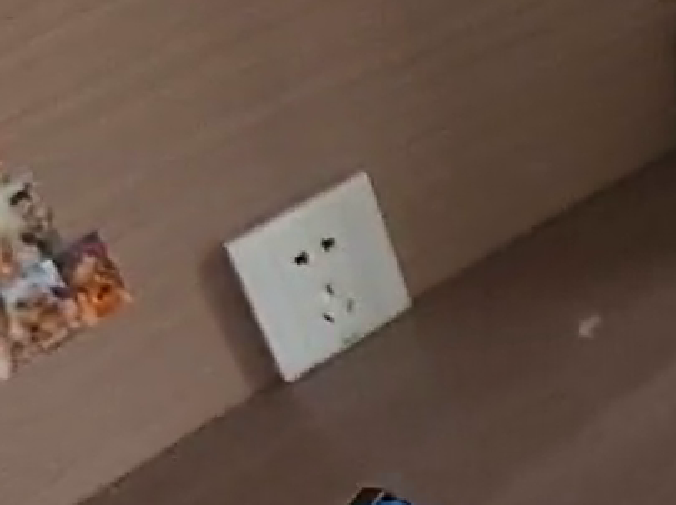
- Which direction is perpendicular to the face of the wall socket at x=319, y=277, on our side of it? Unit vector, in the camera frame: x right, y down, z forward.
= x=0.41, y=0.27, z=-0.87
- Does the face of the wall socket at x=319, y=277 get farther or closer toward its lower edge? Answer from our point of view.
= Farther.
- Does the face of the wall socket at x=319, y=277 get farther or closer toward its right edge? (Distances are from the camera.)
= Farther.
